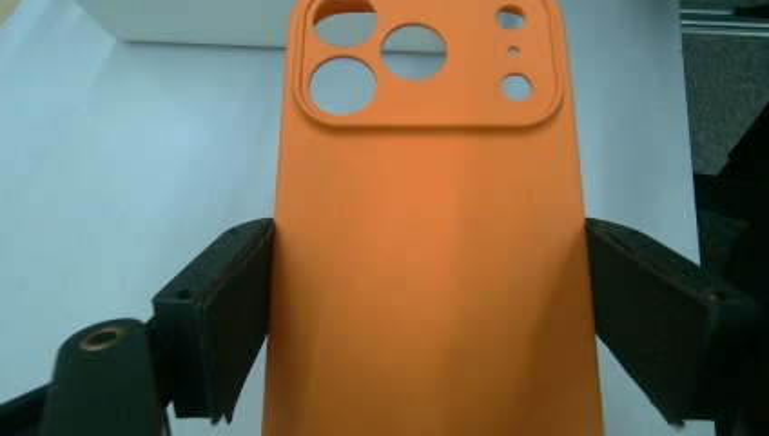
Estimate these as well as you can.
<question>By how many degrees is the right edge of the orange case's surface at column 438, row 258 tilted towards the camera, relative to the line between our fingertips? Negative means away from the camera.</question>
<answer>0</answer>
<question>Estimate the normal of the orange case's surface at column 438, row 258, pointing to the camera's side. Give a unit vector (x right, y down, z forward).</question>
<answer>[-0.01, -0.20, -0.98]</answer>
